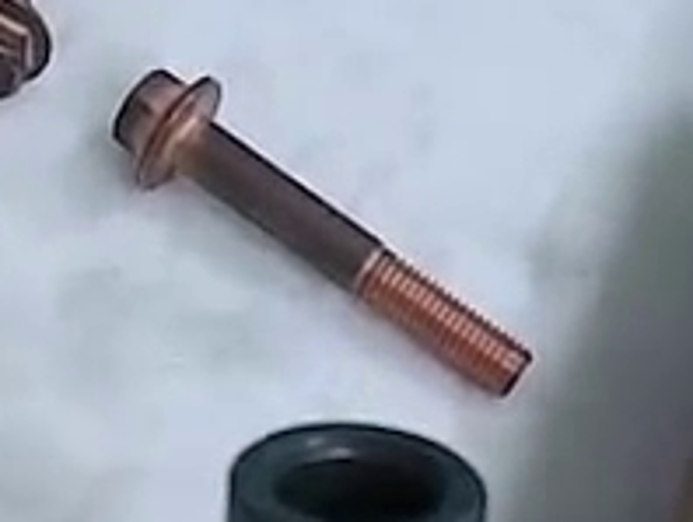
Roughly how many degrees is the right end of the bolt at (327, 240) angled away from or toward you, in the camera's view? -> toward by 11 deg
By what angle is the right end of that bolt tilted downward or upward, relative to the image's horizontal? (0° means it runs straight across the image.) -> down by 36 deg
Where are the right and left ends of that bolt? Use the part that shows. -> (519, 378) and (127, 96)
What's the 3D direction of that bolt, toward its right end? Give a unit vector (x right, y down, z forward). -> [0.80, 0.57, -0.17]
